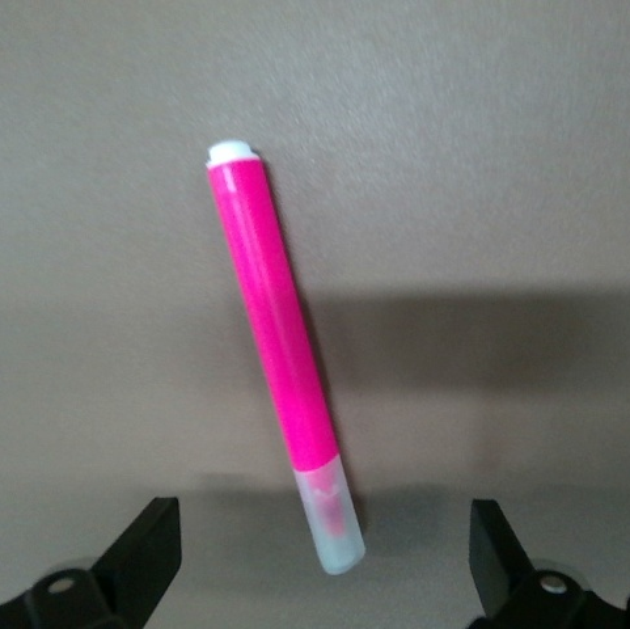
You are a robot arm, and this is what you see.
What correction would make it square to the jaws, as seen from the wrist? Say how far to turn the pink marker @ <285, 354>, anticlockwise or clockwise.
Turn it 12 degrees clockwise.
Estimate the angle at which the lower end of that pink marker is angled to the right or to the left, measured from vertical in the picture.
15 degrees to the right.
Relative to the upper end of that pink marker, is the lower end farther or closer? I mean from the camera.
Farther.
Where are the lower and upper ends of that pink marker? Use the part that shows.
<345, 571> and <228, 141>
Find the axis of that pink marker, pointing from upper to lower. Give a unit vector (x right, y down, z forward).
[0.24, 0.95, 0.17]
